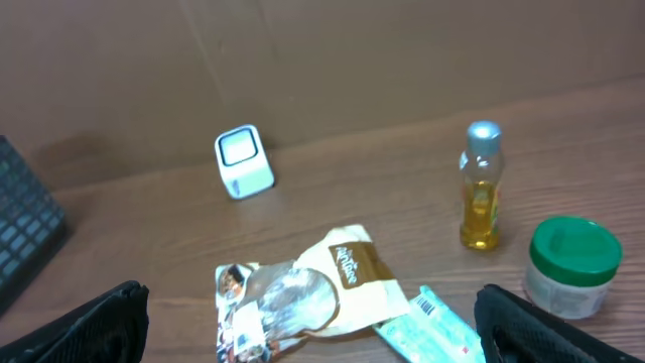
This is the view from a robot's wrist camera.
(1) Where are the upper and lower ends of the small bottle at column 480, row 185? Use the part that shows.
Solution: column 483, row 121 and column 477, row 249
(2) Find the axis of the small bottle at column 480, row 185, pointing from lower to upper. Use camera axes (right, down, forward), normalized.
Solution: x=-0.22, y=-0.82, z=-0.53
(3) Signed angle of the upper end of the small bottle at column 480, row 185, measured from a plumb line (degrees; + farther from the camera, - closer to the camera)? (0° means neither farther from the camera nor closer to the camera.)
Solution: 6
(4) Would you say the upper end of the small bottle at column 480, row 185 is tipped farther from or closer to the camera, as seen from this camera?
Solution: Closer to the camera
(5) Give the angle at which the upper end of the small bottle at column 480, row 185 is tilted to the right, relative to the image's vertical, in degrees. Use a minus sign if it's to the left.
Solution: 3
